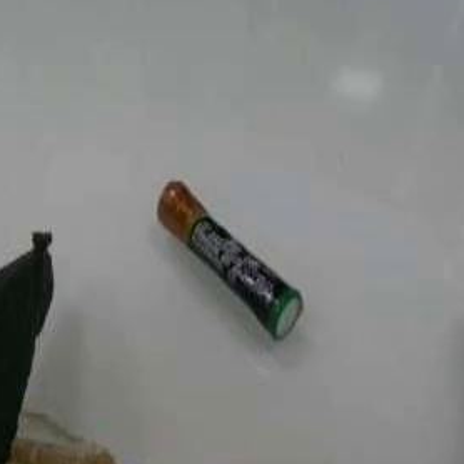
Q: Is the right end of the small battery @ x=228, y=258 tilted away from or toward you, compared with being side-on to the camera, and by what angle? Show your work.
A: Ends: right x=295, y=322; left x=161, y=193
Axis, left to right (right, down, forward): [0.65, 0.45, -0.62]
Result: 38° toward me.
